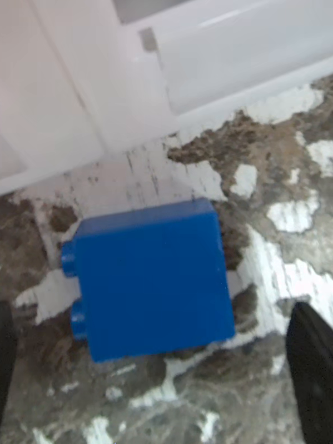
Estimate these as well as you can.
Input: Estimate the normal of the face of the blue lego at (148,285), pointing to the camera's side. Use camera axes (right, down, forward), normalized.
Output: [0.02, 0.28, -0.96]
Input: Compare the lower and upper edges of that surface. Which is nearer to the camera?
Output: the upper edge
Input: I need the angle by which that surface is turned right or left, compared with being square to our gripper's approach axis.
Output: 2 deg left
